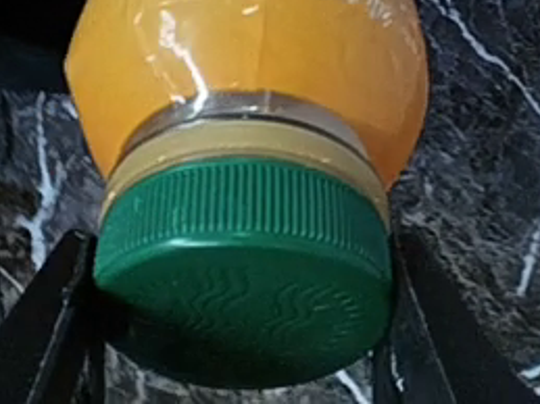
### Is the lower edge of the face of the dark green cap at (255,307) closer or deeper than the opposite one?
deeper

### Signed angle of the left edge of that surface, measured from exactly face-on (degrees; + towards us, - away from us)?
-2

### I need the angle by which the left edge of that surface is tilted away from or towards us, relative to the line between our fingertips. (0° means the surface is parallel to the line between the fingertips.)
away by 2°

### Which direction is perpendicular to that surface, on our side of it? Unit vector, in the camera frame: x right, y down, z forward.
[0.00, 0.71, -0.70]

